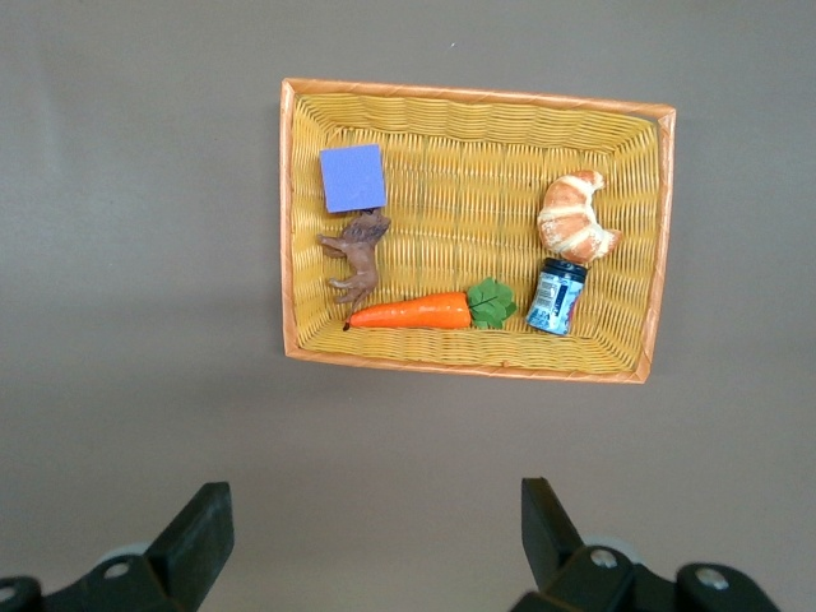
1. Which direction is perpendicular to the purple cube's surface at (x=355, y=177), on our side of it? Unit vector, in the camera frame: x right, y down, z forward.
[0.00, 0.16, -0.99]
